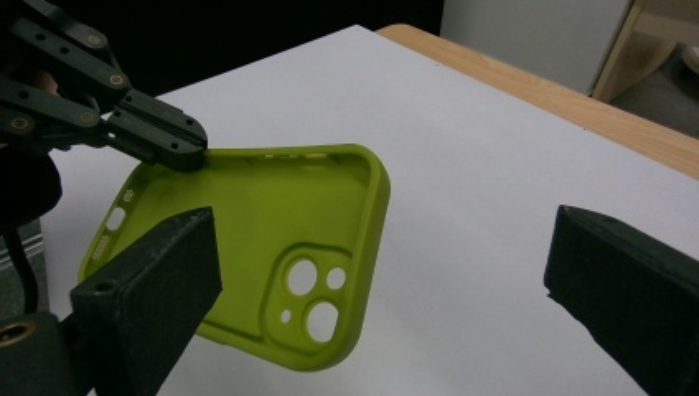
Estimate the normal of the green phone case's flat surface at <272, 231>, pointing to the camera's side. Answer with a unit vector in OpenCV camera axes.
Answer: x=-0.44, y=-0.38, z=-0.81
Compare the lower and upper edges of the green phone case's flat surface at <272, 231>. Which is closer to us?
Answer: The lower edge.
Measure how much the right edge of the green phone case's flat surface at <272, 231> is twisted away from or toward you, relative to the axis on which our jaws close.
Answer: 27 deg toward me.
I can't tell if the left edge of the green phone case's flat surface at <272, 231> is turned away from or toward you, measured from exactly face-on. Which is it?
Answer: Away from me.
